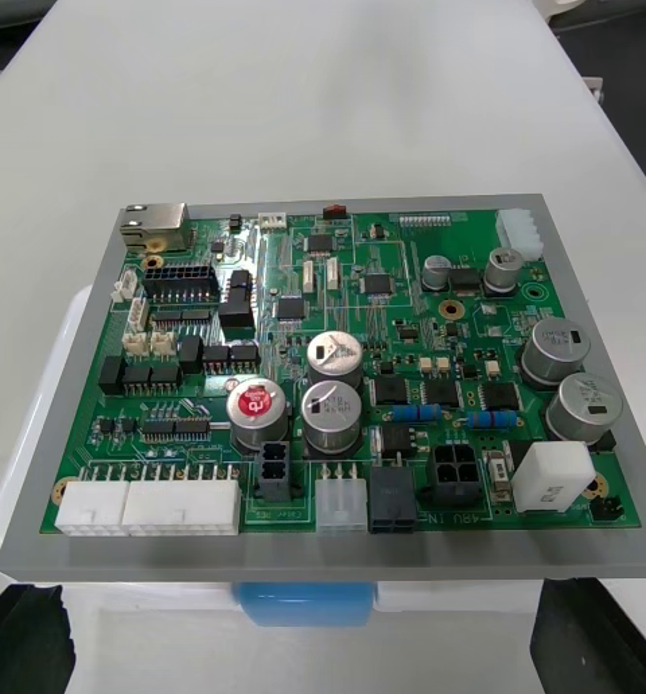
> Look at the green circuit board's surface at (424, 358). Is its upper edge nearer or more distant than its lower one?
More distant.
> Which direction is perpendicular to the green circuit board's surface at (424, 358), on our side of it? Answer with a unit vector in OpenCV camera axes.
x=-0.06, y=-0.63, z=-0.78
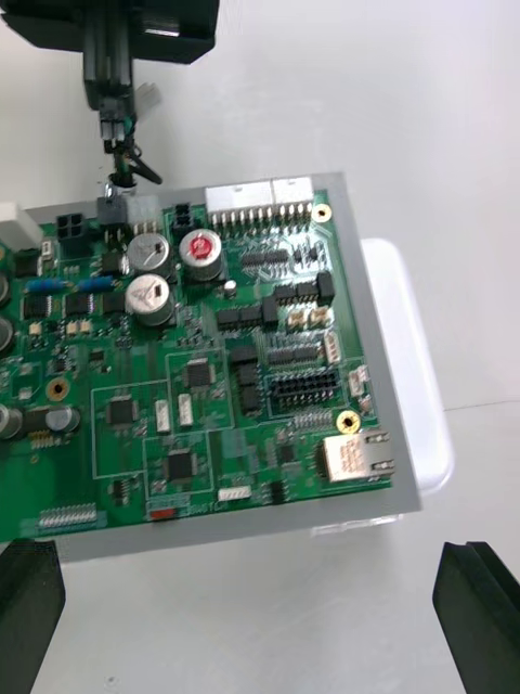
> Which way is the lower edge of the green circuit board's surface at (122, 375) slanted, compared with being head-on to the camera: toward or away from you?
Toward.
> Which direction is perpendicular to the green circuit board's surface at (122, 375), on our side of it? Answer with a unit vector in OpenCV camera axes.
x=0.02, y=-0.28, z=-0.96
